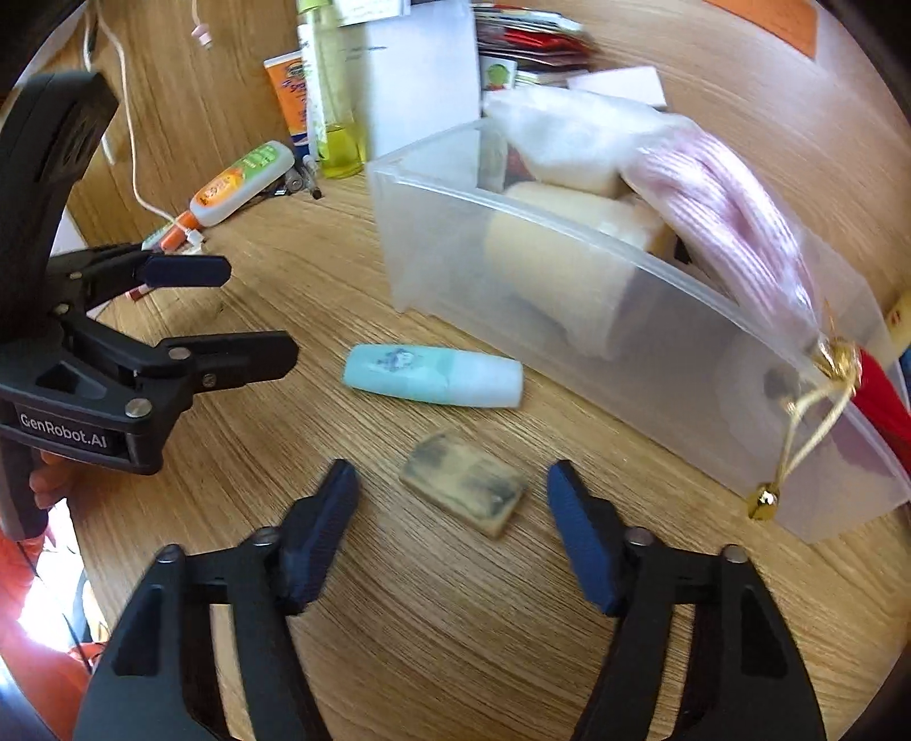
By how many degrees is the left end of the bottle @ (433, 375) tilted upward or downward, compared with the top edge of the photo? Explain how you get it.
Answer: Ends: left (344, 363); right (522, 388)
Result: up by 8°
